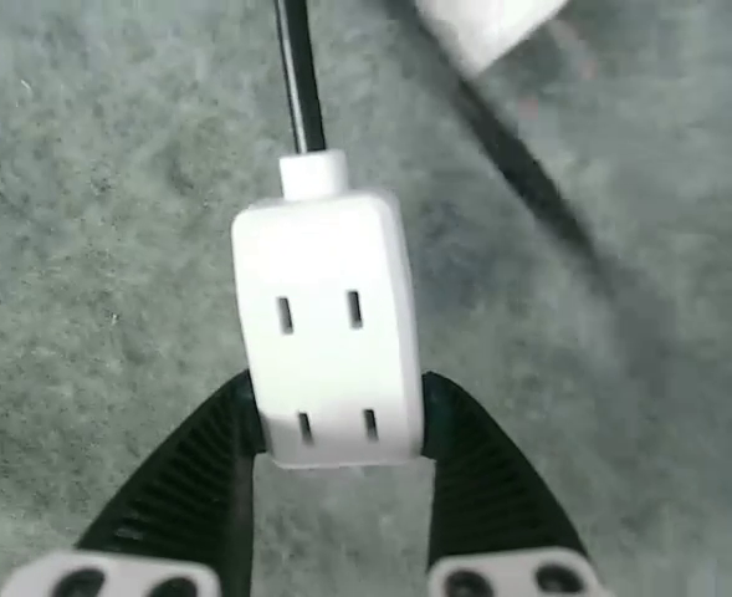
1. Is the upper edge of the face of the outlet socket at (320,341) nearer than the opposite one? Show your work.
Normal (right, down, forward): [-0.04, 0.29, -0.96]
Result: Yep.
